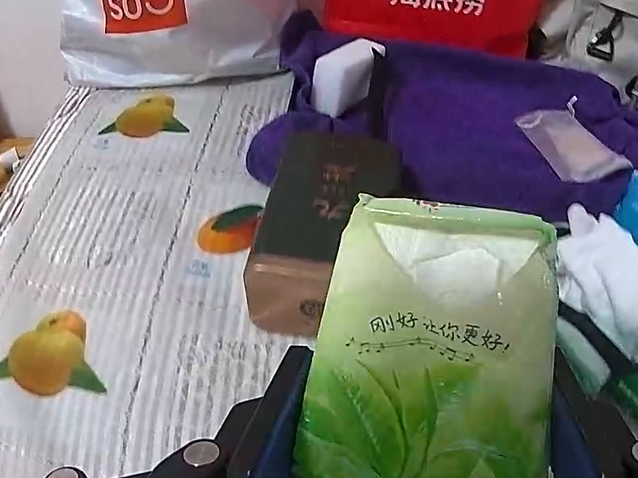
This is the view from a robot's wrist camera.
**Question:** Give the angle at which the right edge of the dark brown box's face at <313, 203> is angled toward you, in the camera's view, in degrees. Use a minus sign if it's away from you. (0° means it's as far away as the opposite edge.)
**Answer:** 0

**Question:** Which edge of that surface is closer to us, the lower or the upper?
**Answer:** lower

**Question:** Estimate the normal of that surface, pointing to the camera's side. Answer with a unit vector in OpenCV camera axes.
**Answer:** (0.00, -0.66, -0.75)

